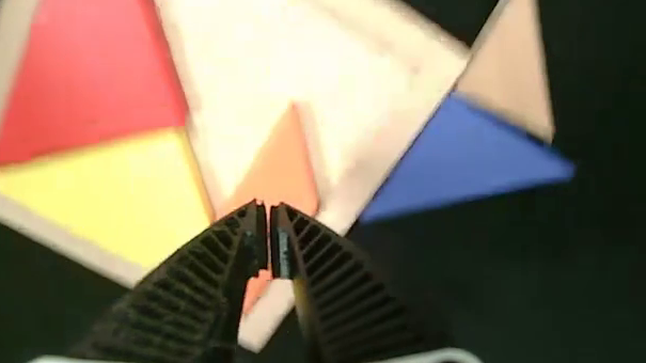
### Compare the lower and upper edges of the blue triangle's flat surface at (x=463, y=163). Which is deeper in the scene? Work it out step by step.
Normal (right, down, forward): (-0.01, 0.44, -0.90)
Result: lower

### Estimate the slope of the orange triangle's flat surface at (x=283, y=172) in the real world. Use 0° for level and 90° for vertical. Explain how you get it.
Normal (right, down, forward): (-0.04, 0.38, -0.92)
Up: (0.02, 0.42, -0.91)
Result: 4 degrees

